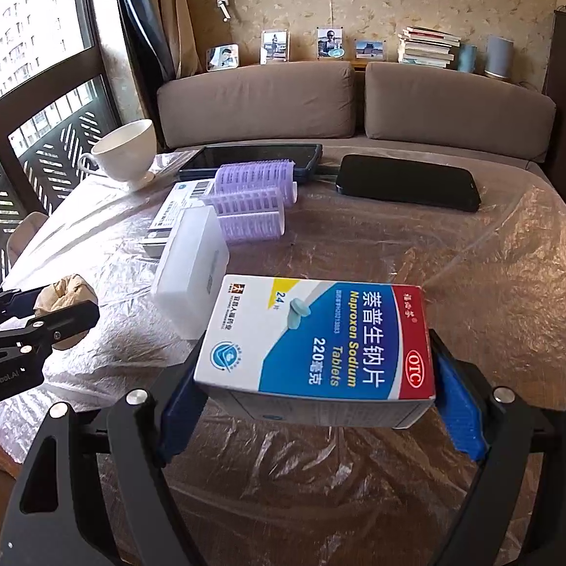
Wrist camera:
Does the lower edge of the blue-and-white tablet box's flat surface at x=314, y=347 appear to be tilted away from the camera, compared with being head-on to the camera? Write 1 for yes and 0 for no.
0
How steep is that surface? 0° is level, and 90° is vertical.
5 degrees
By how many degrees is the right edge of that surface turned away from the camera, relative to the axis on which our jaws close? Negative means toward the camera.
0
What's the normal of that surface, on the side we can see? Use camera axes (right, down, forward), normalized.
[-0.10, -0.55, -0.83]
